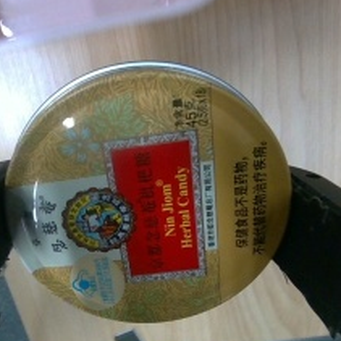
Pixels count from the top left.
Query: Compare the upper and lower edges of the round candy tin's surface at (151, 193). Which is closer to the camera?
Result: The upper edge
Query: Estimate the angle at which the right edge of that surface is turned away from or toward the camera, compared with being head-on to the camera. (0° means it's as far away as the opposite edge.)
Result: Away from the camera by 7°
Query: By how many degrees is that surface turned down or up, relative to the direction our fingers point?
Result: Down by 1°
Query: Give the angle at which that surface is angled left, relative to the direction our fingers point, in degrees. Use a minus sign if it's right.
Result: 1
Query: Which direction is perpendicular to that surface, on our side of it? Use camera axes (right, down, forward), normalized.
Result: [0.17, 0.32, -0.93]
